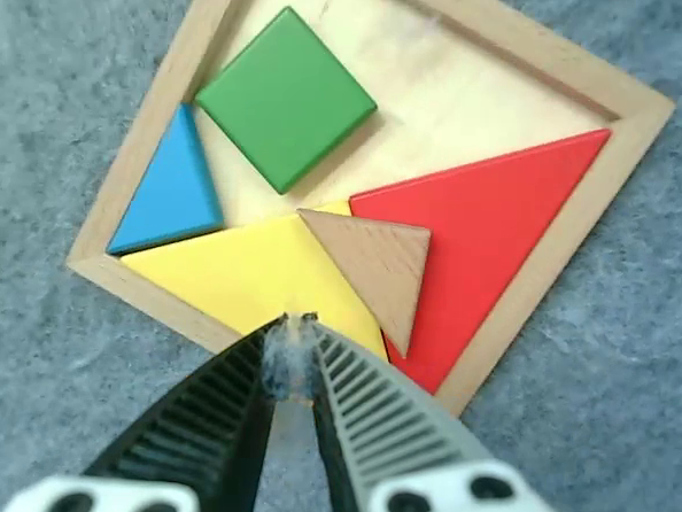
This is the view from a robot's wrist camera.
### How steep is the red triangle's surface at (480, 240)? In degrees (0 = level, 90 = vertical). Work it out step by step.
Normal (right, down, forward): x=-0.11, y=0.15, z=-0.98
Up: x=-0.08, y=0.15, z=-0.99
Result: 2 deg.

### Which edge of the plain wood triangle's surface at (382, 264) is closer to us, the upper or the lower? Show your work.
Normal (right, down, forward): x=-0.12, y=0.14, z=-0.98
Result: Upper.

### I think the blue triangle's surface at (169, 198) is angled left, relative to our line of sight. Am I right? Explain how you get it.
Normal (right, down, forward): x=-0.08, y=0.16, z=-0.98
Result: Yes.

